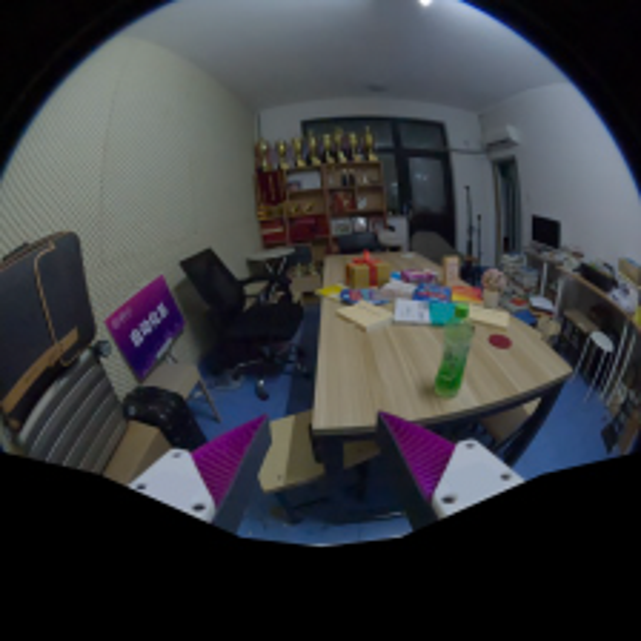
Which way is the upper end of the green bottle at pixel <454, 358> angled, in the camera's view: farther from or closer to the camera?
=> Closer to the camera.
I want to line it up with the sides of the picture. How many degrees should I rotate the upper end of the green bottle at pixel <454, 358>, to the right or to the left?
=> Turn it 13° to the left.
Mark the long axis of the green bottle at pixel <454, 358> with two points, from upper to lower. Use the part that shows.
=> <461, 318> and <443, 397>
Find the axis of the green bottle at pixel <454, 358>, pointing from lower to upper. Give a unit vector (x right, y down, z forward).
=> (-0.05, -0.92, -0.39)
